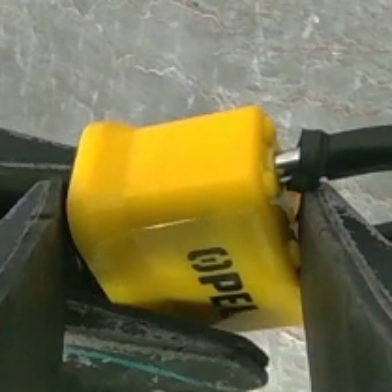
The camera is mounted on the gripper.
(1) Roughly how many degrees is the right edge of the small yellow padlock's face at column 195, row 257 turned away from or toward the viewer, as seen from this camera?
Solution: 4° toward the viewer.
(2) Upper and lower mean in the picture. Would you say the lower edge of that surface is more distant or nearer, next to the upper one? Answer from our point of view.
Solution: More distant.
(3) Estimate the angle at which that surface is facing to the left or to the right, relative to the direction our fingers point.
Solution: 3° to the left.
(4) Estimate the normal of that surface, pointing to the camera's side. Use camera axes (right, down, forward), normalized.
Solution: x=-0.05, y=0.68, z=-0.73
